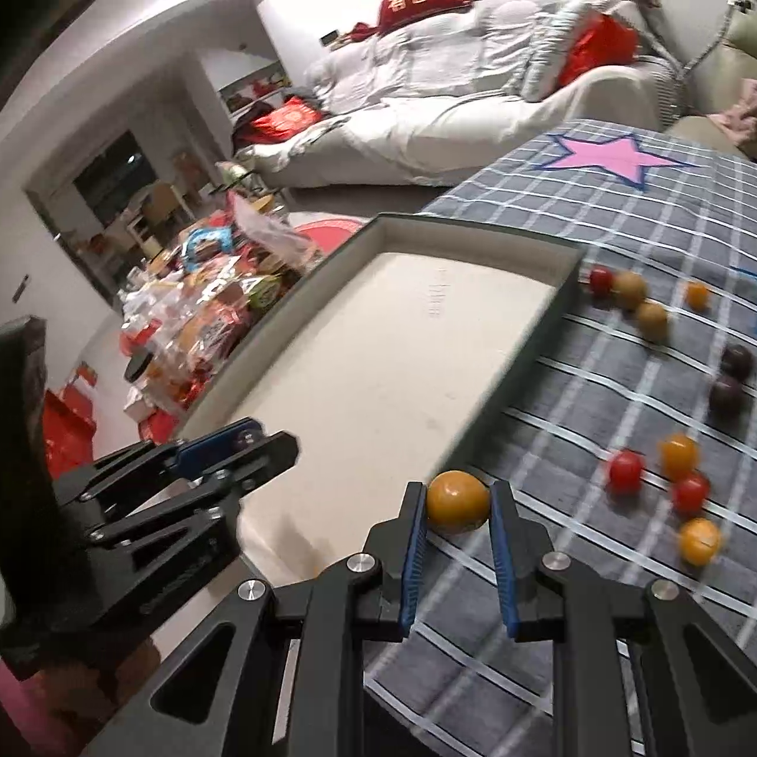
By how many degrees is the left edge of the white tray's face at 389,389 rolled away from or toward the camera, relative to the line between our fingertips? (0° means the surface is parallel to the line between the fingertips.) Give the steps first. Normal (right, down, forward): (-0.39, -0.57, -0.72)
Line between the fingertips: (0.98, 0.00, -0.21)
Result: 13 deg away
